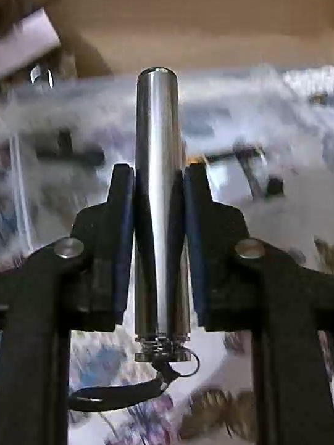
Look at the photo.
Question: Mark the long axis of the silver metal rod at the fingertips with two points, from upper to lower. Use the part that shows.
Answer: [155, 68] and [162, 361]

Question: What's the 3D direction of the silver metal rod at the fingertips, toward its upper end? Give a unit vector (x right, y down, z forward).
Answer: x=-0.03, y=-0.94, z=0.34

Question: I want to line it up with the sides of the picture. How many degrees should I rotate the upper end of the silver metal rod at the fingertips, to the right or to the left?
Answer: Turn it to the right by 1 deg.

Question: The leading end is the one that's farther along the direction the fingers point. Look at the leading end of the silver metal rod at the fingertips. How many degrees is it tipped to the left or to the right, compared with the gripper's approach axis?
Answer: To the left by 1 deg.

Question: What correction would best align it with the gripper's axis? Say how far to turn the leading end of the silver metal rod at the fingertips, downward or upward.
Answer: Turn it downward by 33 deg.

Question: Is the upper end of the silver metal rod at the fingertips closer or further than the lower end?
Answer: Further.

